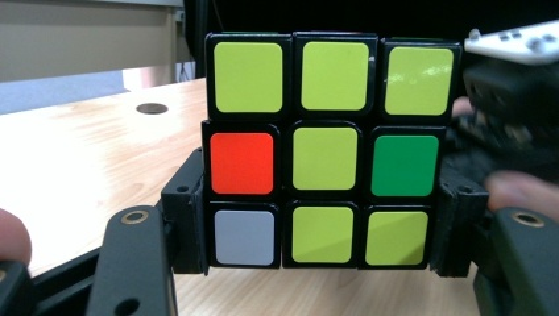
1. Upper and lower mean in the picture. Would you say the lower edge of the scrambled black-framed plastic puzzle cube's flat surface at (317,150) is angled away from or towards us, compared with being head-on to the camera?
away
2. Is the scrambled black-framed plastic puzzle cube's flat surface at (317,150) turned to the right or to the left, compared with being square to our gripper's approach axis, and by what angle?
left by 1°
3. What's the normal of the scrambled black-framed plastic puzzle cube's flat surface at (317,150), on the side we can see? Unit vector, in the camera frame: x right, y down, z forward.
[-0.01, 0.26, -0.97]
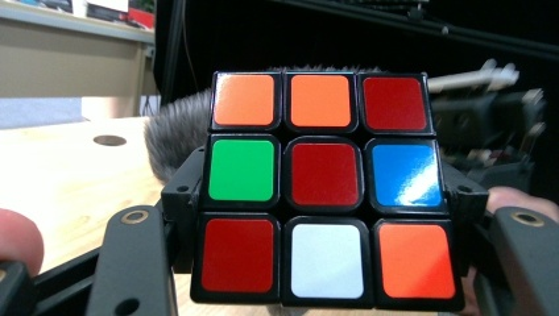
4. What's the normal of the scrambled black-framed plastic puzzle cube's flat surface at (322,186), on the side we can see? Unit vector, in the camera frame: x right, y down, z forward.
[-0.06, -0.28, -0.96]
